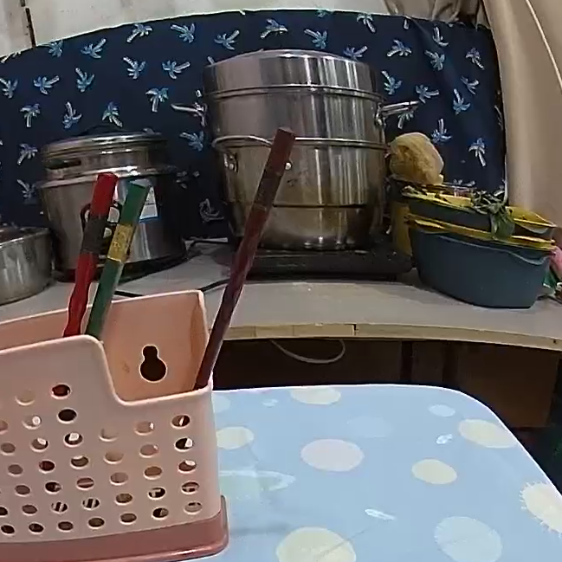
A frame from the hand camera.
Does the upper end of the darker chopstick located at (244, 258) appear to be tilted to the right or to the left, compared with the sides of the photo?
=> To the right.
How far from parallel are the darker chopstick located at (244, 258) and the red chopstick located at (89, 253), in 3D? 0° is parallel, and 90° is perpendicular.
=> 2 deg.
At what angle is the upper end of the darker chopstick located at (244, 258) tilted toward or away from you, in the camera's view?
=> 12 deg toward me.
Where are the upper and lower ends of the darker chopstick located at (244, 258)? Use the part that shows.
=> (287, 129) and (199, 390)
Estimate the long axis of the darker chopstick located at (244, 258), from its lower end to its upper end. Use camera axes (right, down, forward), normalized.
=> (0.35, -0.91, -0.21)
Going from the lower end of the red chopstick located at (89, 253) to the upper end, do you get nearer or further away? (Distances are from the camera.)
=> Nearer.
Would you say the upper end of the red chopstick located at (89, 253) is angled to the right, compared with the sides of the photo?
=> Yep.
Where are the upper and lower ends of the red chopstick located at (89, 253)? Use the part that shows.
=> (109, 172) and (71, 336)
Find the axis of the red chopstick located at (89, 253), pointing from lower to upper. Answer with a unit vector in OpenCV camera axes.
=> (0.36, -0.92, -0.17)
